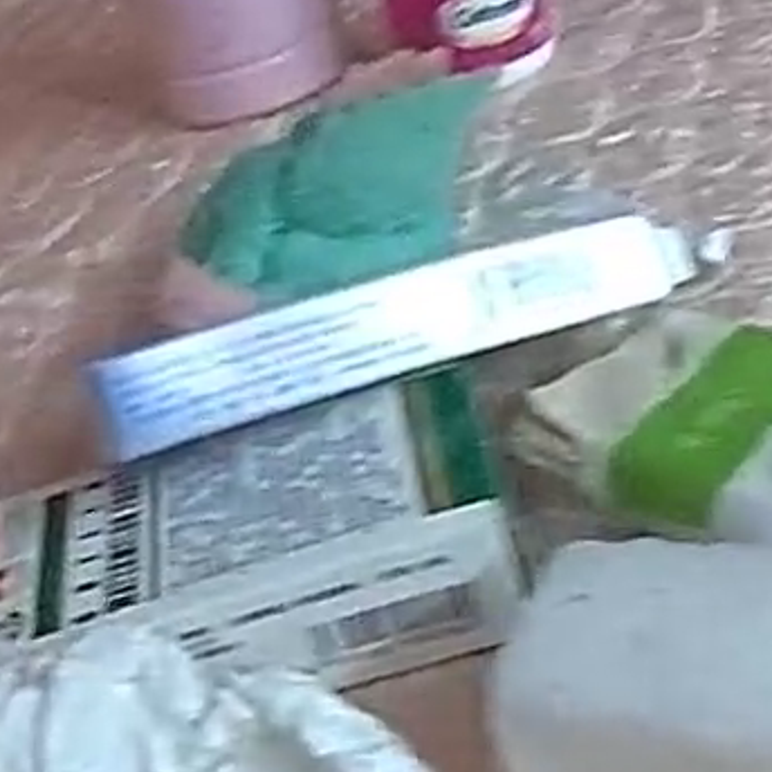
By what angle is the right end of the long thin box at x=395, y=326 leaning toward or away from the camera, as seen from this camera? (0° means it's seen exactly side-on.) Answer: away by 20 deg
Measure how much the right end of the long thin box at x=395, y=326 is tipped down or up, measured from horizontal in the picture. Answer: up by 17 deg
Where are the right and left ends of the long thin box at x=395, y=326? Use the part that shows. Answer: x=700, y=240 and x=94, y=428
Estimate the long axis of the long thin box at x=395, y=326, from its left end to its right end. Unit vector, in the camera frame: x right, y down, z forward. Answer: (0.91, -0.29, 0.30)
